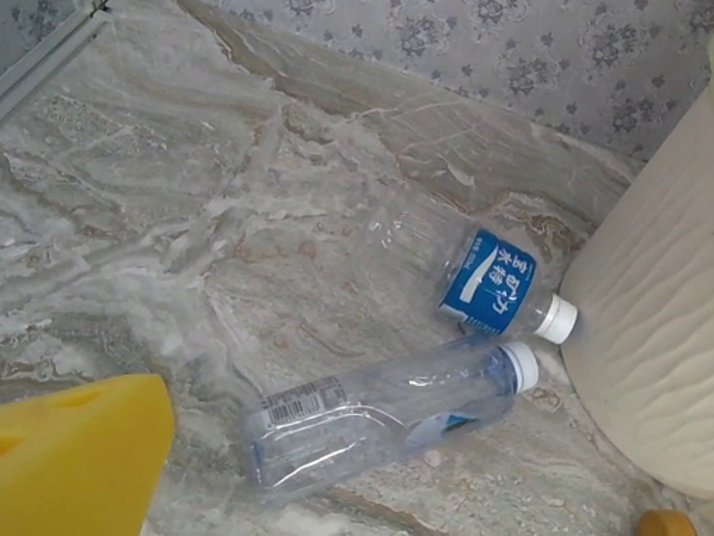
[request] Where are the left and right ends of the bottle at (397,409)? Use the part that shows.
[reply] (246,464) and (534,357)
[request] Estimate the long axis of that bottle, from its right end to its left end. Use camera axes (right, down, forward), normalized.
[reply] x=-0.92, y=0.21, z=-0.33
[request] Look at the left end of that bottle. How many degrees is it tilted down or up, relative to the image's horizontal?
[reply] 21 degrees down
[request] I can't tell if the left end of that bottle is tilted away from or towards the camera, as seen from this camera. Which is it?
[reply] Towards the camera
